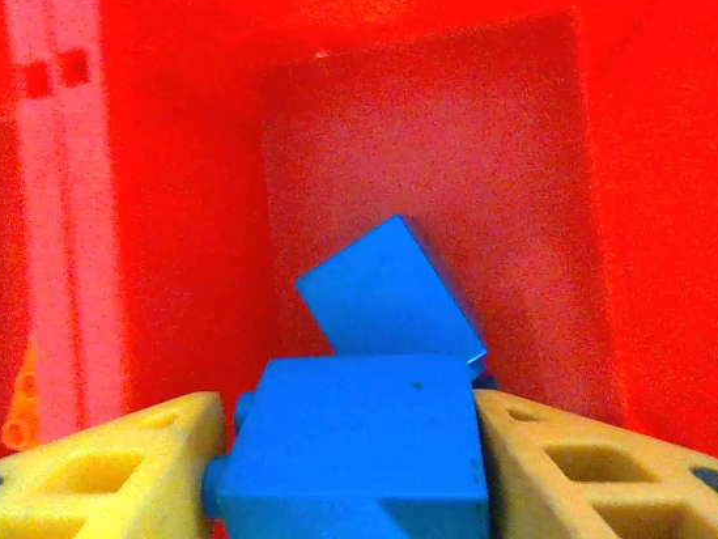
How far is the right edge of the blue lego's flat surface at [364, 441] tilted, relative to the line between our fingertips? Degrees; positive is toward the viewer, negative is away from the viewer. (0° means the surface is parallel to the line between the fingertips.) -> 6
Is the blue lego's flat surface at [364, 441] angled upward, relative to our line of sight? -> yes
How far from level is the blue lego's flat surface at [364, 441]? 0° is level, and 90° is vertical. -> 63 degrees
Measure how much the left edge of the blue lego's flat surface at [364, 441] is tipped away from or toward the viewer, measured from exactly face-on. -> away from the viewer by 7 degrees
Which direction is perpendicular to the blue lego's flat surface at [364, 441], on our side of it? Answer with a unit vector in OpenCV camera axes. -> (-0.10, -0.86, -0.49)
